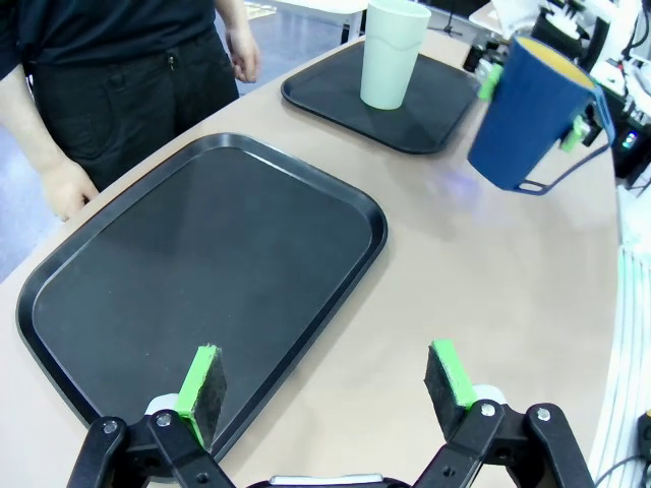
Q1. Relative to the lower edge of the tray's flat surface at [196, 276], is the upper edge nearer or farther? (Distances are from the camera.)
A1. Farther.

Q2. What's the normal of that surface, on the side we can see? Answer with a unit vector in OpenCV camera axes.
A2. x=0.10, y=-0.61, z=-0.79

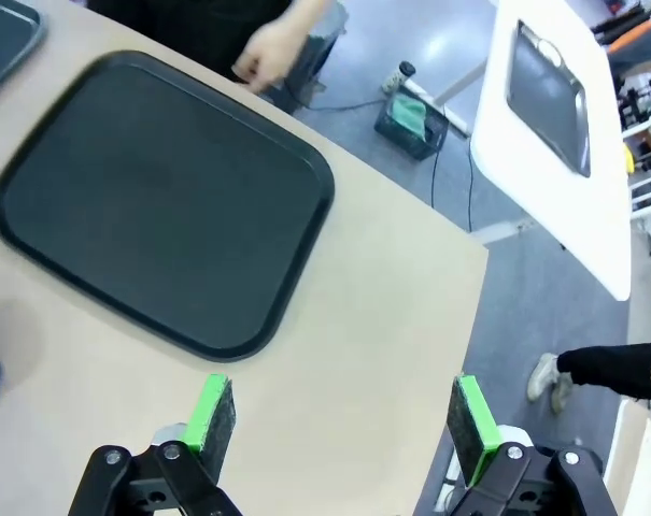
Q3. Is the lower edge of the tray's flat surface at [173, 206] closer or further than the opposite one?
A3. Closer.

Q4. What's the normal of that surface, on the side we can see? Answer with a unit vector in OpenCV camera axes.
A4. x=0.39, y=-0.22, z=-0.89

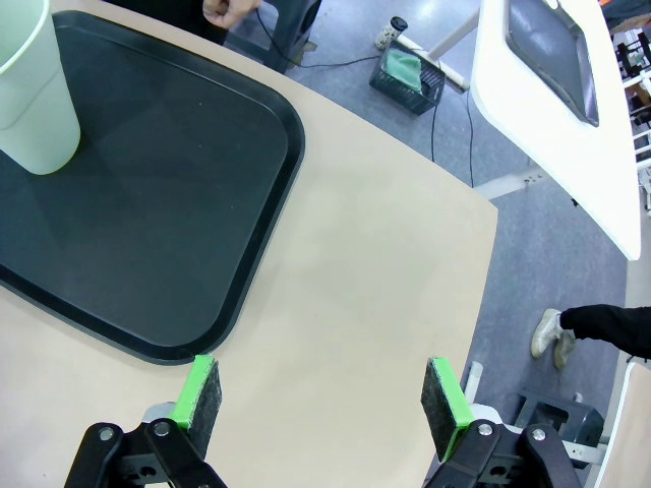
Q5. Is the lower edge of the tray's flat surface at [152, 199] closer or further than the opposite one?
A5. Closer.

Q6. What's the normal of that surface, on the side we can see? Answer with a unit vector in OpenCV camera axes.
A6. x=0.36, y=-0.16, z=-0.92

